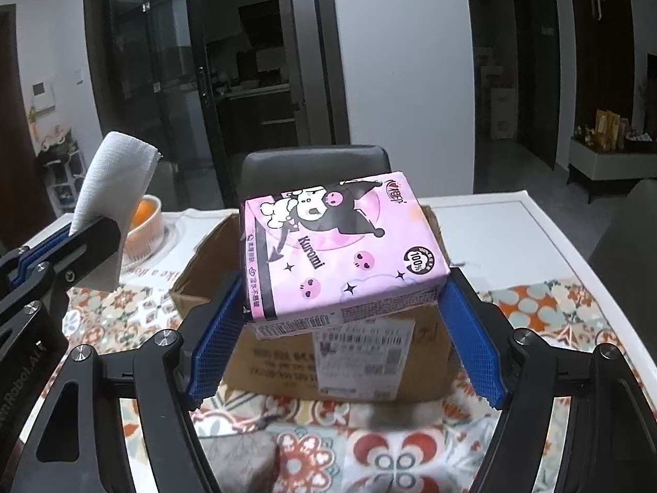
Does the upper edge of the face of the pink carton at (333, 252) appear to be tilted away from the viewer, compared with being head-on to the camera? yes
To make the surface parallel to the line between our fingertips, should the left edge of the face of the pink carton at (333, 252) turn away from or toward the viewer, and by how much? turn it toward the viewer by 3°
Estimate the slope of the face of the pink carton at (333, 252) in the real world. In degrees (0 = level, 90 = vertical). 29°
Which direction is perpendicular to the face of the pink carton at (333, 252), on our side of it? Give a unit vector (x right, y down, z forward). [-0.09, -0.44, -0.89]
